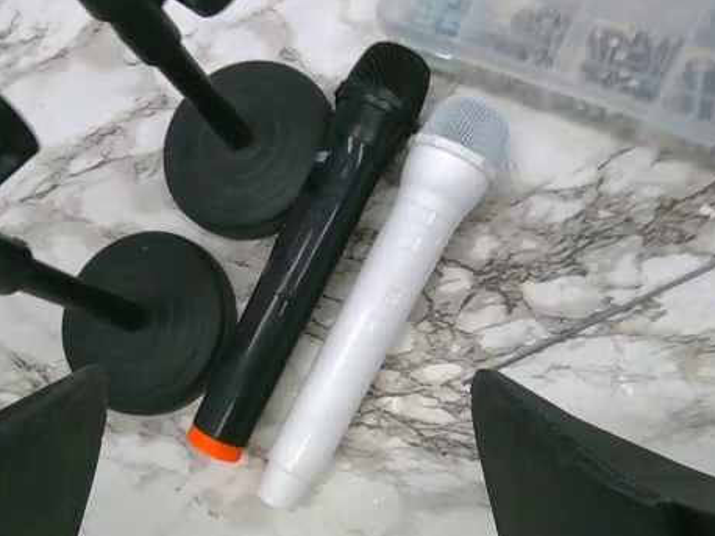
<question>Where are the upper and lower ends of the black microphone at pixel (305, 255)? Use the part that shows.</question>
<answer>(408, 49) and (207, 454)</answer>
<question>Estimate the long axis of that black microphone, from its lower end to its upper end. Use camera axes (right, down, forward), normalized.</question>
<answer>(0.44, -0.89, 0.05)</answer>
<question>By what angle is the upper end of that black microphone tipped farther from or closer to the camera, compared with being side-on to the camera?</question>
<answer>Farther from the camera by 2°</answer>
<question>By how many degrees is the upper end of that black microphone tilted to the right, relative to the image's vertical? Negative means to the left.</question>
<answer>26</answer>
